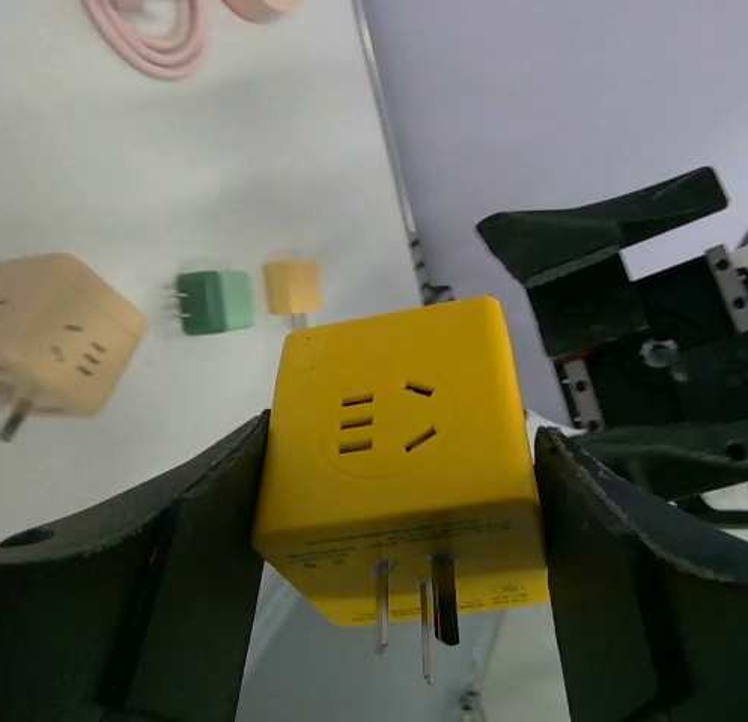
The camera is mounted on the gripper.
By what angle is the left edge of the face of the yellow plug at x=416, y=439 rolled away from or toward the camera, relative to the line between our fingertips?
Away by 9 deg
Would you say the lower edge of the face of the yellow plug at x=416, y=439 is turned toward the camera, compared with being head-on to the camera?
Yes
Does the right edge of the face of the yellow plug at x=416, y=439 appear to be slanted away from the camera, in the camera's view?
No
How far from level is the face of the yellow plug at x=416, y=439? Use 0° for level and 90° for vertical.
80 deg
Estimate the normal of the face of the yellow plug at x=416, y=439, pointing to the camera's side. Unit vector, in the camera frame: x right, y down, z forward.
x=-0.23, y=-0.64, z=-0.73
